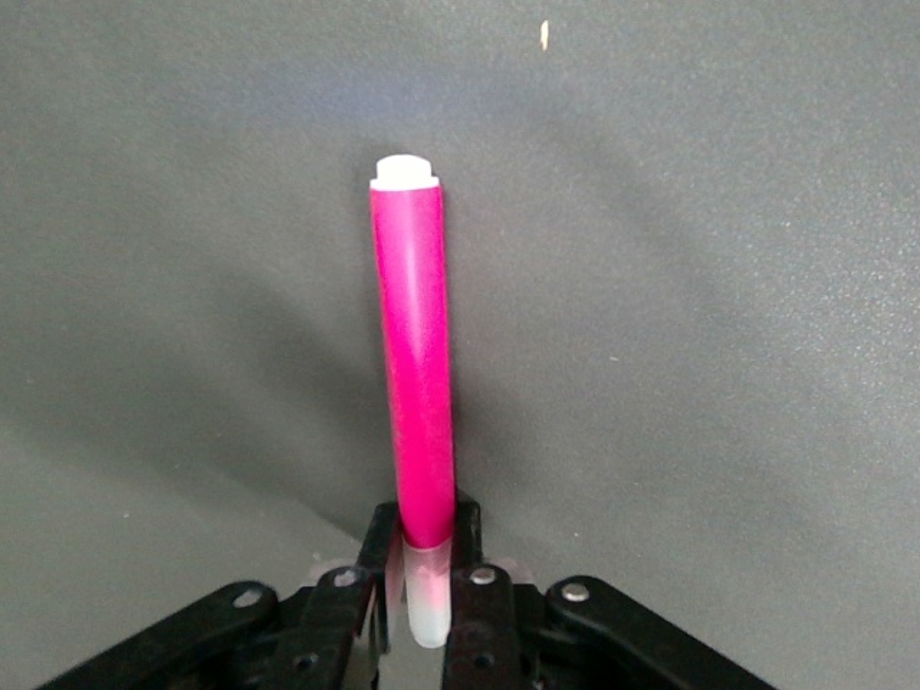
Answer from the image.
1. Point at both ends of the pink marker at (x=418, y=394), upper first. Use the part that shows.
(x=402, y=155) and (x=436, y=646)
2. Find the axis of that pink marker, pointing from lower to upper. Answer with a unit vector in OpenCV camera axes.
x=-0.03, y=-0.93, z=-0.37
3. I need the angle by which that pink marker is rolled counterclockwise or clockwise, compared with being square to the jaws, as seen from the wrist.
Counterclockwise by 1°
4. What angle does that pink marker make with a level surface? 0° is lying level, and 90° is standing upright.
3°
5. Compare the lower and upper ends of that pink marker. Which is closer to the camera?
The upper end
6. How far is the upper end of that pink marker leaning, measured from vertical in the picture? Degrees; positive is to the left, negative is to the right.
4
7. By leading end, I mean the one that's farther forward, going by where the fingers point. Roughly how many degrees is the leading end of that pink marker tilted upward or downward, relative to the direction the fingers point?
Downward by 73°
